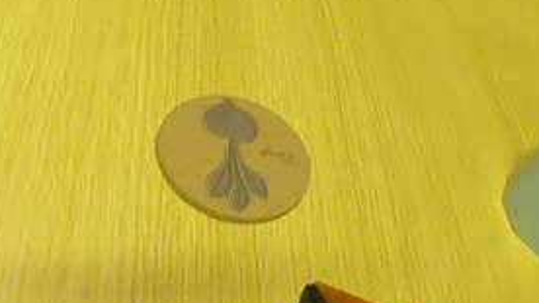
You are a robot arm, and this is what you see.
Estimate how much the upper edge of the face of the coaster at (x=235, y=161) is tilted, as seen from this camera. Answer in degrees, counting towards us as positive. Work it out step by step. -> Normal (right, down, forward): [0.41, -0.56, -0.72]
Result: -36
